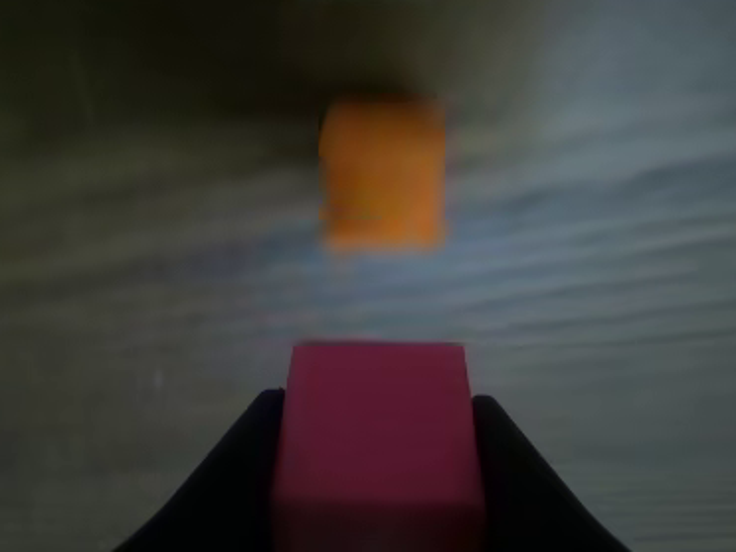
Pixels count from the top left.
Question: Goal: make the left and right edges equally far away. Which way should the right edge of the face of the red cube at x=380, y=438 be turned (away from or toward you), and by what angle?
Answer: Turn it toward me by 4 deg.

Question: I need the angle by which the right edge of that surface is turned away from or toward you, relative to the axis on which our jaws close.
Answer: Away by 4 deg.

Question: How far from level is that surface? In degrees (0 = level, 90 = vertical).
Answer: 81 deg.

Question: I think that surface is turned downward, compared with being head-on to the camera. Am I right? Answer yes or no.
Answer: No.

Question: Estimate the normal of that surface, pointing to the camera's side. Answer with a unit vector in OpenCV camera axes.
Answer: [0.04, -0.76, -0.65]

